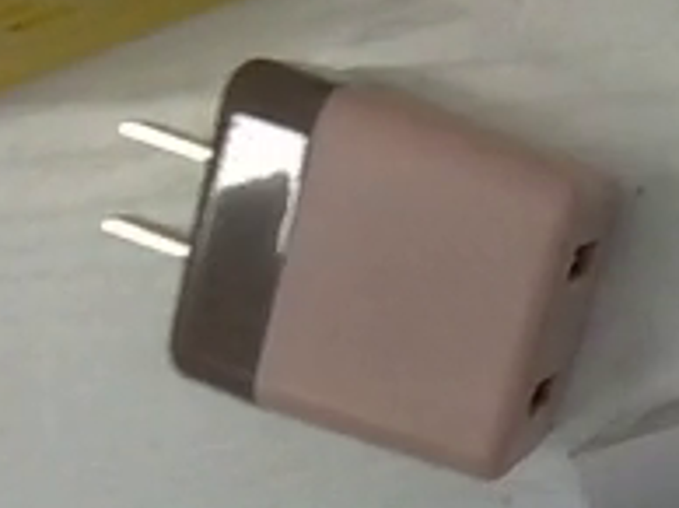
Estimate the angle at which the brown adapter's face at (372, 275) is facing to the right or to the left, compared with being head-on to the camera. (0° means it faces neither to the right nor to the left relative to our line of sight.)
to the left by 20°
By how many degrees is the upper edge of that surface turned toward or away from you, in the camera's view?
toward me by 7°
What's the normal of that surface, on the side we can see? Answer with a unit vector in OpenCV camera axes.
x=-0.36, y=0.10, z=-0.93
